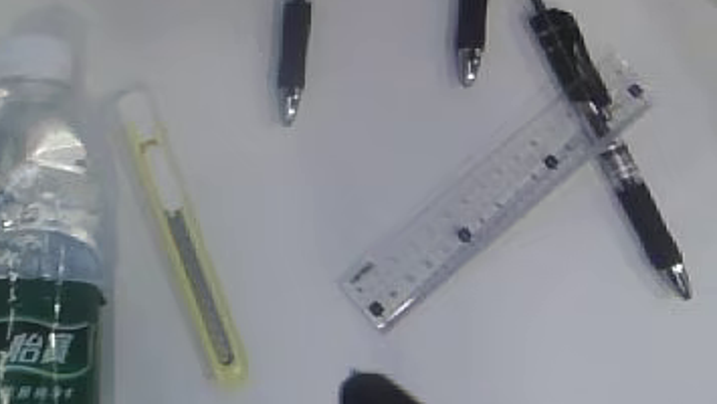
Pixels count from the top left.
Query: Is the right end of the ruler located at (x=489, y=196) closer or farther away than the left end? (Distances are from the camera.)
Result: farther away
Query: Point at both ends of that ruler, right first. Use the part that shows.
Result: (x=631, y=69) and (x=361, y=311)
